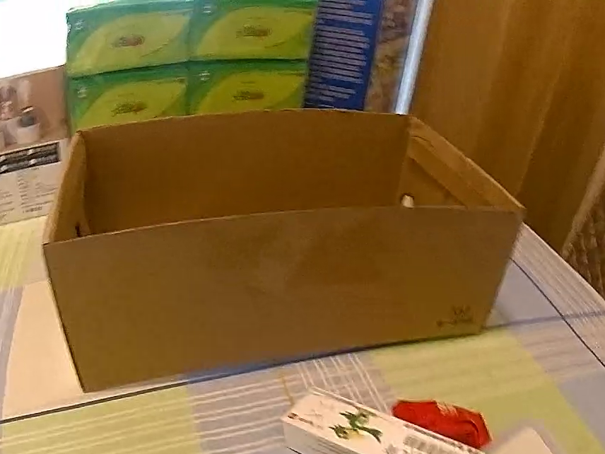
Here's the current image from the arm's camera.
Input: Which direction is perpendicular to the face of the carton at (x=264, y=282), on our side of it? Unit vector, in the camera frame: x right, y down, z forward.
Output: x=0.26, y=0.52, z=-0.81
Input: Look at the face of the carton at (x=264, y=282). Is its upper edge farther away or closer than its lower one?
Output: Closer
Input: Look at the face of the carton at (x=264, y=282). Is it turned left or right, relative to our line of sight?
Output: Right
